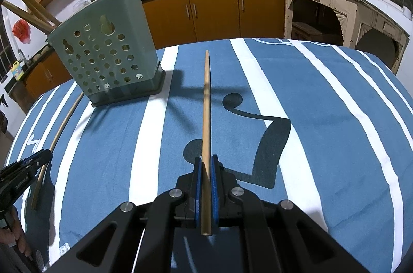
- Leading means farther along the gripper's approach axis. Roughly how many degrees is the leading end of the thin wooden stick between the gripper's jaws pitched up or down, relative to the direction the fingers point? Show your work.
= Ends: upper (207, 50); lower (205, 235)
Axis, lower to upper (right, down, forward): (0.01, -0.78, 0.62)
Fingers: (0.00, -0.34, 0.94)
Result: Up by 32 deg.
